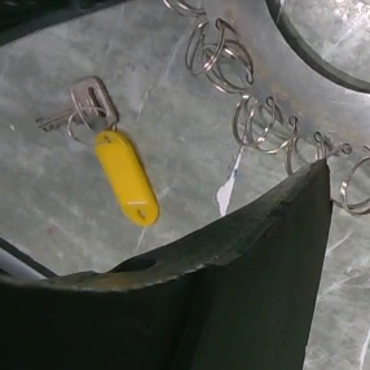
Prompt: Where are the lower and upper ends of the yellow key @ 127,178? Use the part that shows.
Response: 147,227 and 106,129

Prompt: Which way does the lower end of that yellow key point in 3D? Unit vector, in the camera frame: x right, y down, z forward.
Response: x=0.34, y=0.89, z=0.32

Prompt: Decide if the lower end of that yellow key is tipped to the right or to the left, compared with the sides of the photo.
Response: Right.

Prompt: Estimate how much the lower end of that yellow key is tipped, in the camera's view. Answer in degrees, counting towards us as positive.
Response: -16

